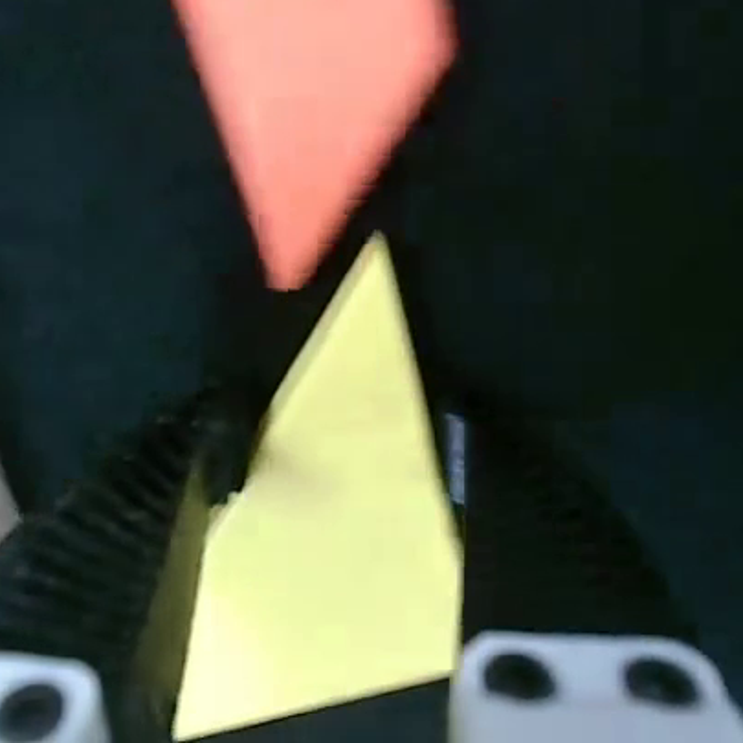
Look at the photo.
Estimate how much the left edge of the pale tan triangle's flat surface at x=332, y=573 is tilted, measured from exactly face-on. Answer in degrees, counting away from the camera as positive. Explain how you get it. Normal (right, down, forward): (-0.01, 0.55, -0.84)
Result: 4
